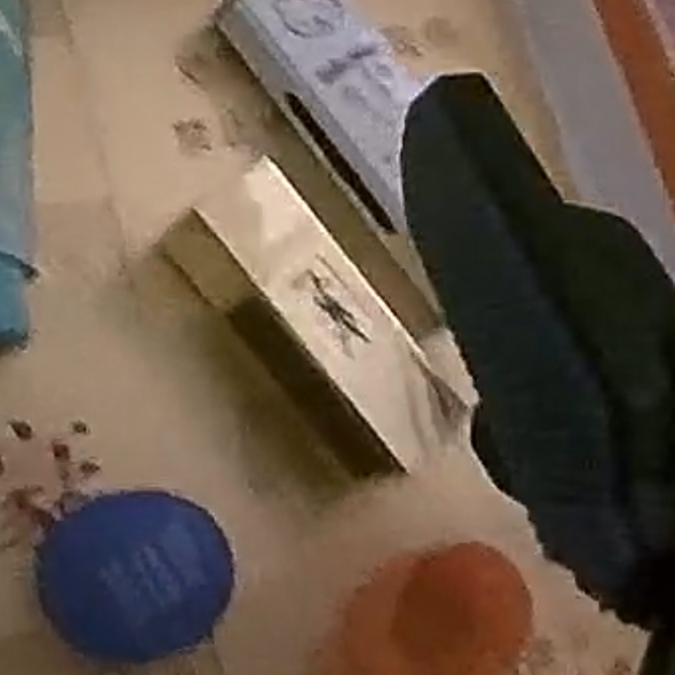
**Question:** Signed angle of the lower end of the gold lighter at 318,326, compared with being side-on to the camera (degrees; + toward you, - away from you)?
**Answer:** -4

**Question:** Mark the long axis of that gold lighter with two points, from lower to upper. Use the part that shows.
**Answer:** 431,457 and 205,191

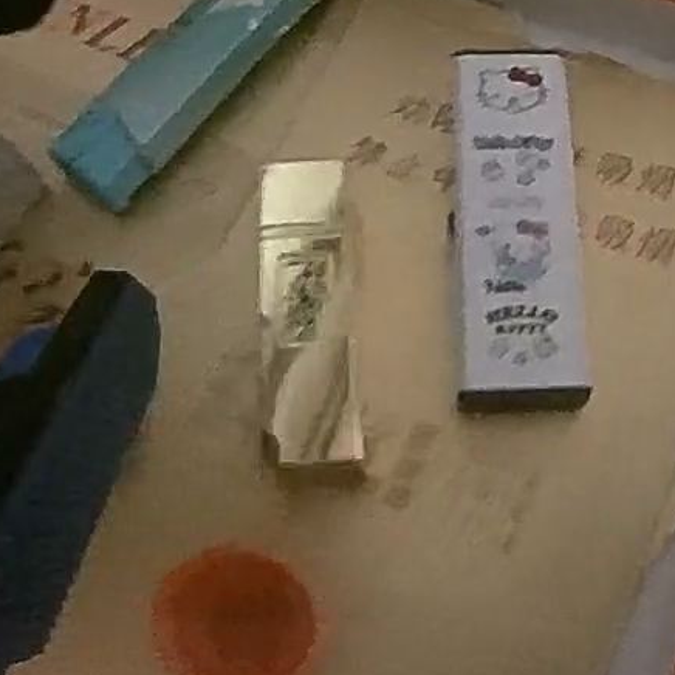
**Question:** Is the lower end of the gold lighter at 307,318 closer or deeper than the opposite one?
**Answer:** Closer

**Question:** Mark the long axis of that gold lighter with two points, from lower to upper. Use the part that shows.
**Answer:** 323,475 and 294,160

